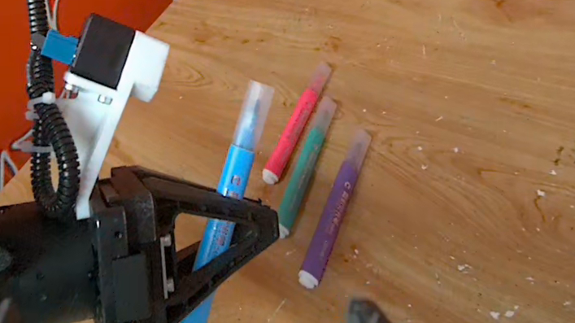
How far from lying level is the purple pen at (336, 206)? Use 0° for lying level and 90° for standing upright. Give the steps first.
Ends: lower (305, 287); upper (365, 130)
Axis, upper to lower (right, down, forward): (-0.40, 0.77, -0.49)
Up: (-0.32, -0.59, -0.74)
Result: 2 deg
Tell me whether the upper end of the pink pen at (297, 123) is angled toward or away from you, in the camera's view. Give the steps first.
Ends: upper (327, 63); lower (266, 184)
Axis, lower to upper (right, down, forward): (0.42, -0.77, 0.48)
Result: Away
